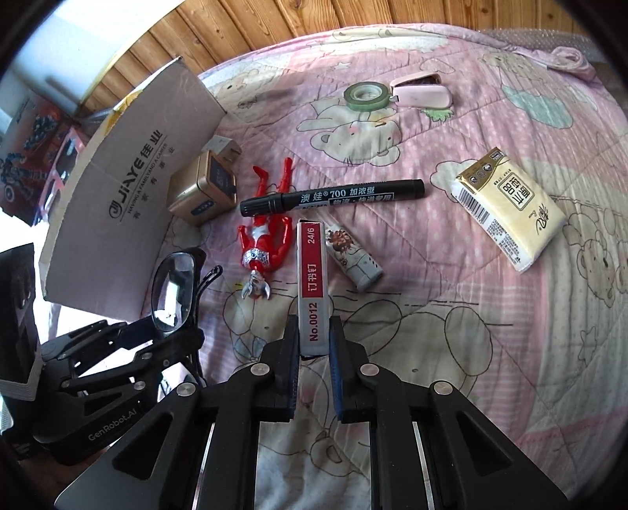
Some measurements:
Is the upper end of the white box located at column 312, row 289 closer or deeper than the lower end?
Deeper.
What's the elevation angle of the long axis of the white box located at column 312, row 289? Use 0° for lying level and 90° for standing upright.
1 deg.
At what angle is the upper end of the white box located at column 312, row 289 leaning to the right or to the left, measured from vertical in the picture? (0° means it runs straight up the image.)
To the left by 1 deg.
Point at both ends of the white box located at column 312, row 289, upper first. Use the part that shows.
column 311, row 220 and column 313, row 357
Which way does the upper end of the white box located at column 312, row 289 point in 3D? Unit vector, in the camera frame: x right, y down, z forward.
[-0.02, -0.94, 0.35]
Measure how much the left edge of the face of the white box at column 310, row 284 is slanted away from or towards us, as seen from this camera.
Towards us by 6 deg.
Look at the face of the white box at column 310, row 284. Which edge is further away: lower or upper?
The upper edge.
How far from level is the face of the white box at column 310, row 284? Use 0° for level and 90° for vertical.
25 deg.
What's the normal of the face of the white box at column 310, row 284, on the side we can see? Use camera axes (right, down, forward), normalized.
[0.11, -0.35, -0.93]
